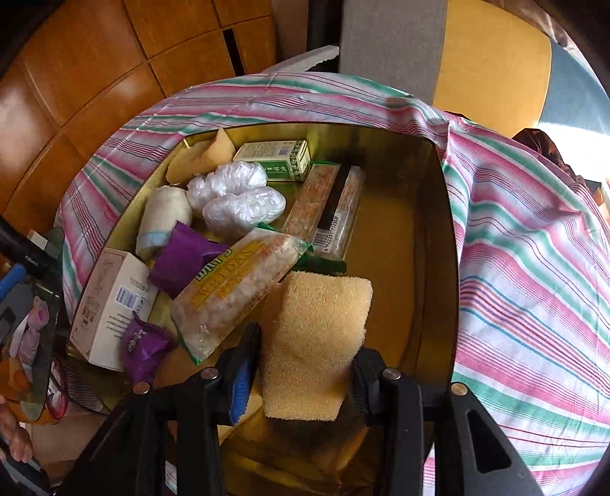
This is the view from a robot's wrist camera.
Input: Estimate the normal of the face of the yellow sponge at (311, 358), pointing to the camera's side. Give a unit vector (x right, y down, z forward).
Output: (-0.02, -0.05, -1.00)
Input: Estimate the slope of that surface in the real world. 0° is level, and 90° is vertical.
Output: 28 degrees.
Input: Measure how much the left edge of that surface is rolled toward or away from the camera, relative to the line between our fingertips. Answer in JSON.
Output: {"direction": "away", "degrees": 2}
